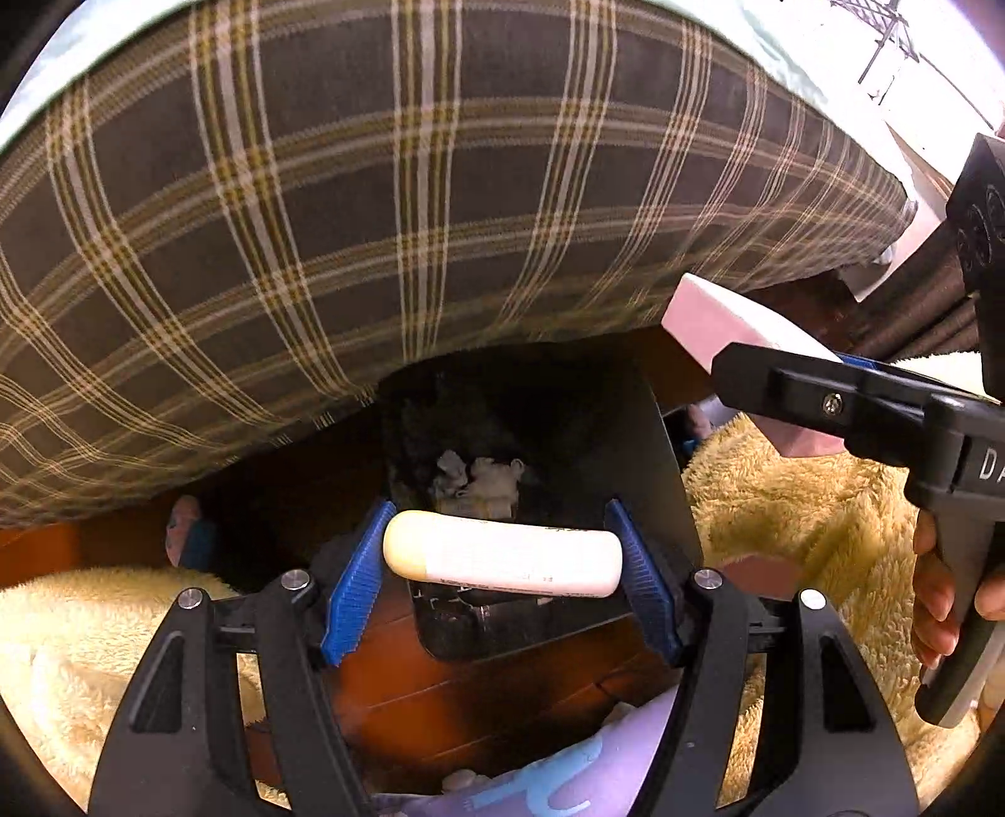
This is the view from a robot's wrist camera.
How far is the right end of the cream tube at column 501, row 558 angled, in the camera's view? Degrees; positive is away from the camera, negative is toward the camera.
-5
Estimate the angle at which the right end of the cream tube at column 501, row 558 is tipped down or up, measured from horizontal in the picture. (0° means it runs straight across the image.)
7° down.
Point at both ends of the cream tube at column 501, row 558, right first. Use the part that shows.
column 621, row 567 and column 383, row 539
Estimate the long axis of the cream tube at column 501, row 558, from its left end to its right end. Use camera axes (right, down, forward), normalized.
[0.99, 0.08, -0.12]
